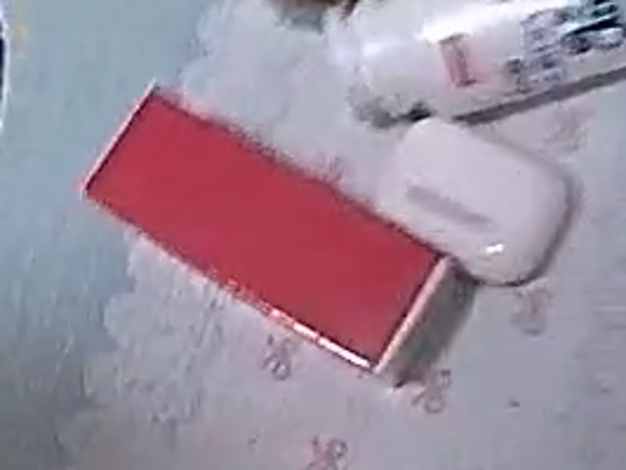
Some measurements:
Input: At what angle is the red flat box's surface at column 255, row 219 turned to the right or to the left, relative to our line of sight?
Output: left by 10°
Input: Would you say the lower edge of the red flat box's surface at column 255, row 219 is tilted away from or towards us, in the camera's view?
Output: towards
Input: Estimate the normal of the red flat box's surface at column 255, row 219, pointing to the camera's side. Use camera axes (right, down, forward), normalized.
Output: x=-0.13, y=-0.21, z=-0.97
